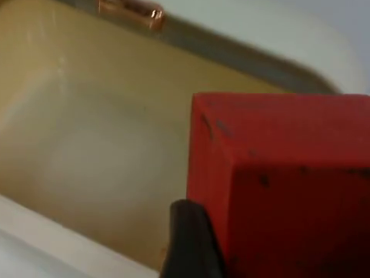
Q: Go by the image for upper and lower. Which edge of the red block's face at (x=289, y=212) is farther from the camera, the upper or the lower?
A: Lower
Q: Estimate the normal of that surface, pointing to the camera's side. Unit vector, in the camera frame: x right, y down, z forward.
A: (0.07, 0.34, -0.94)
